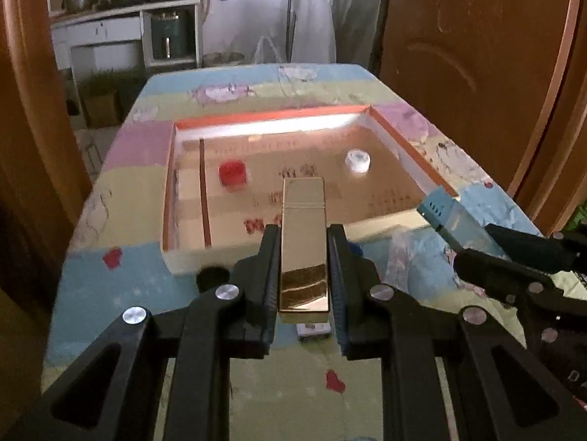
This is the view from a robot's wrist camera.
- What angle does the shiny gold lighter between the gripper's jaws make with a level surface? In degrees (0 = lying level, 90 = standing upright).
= 17 degrees.
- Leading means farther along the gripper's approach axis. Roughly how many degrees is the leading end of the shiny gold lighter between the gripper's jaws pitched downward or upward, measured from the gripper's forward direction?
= Upward by 36 degrees.
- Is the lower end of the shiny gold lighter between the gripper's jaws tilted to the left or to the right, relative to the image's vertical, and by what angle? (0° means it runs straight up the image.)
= To the left by 1 degree.
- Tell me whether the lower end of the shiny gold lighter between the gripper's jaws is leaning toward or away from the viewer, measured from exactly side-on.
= Toward the viewer.
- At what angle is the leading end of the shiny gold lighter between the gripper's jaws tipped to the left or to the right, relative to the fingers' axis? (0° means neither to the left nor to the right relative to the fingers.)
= To the right by 1 degree.
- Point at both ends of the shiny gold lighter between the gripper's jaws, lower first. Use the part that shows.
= [302, 333] and [304, 176]
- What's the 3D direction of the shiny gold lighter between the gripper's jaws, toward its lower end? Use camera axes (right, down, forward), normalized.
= [-0.03, 0.89, -0.45]
